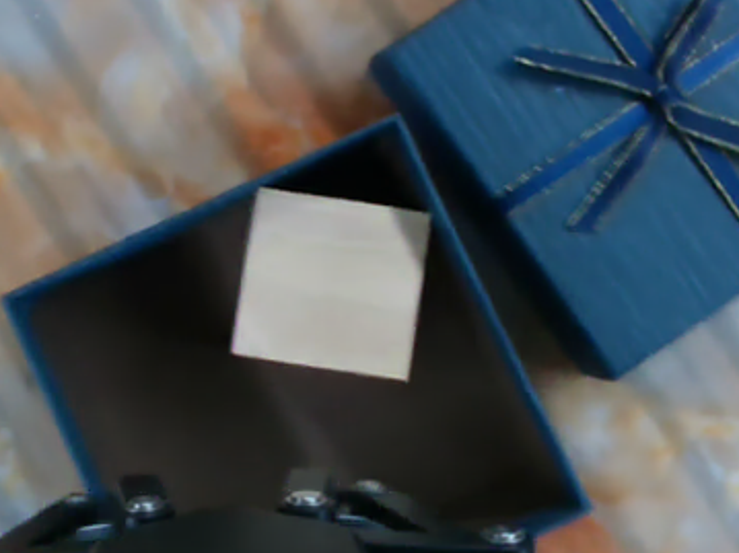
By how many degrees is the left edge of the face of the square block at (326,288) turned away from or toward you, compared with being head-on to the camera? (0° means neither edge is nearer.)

toward by 5 degrees

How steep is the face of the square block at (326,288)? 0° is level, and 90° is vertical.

1 degree

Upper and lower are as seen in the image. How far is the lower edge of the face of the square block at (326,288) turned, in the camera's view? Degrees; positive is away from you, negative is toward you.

-1

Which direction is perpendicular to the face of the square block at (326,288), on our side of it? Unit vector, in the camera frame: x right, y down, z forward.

[0.13, -0.03, -0.99]

